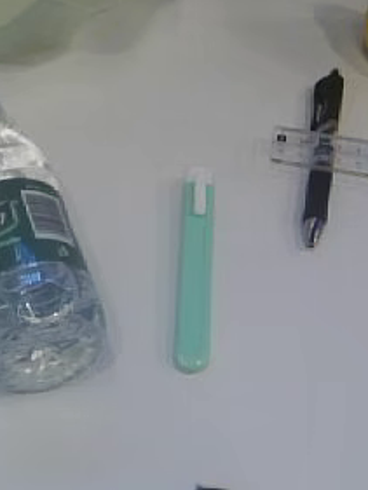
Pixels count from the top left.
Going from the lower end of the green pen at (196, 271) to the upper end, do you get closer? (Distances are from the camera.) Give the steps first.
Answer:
Ends: upper (199, 168); lower (193, 372)
Axis, lower to upper (right, down, forward): x=0.02, y=-0.73, z=0.68
Result: no
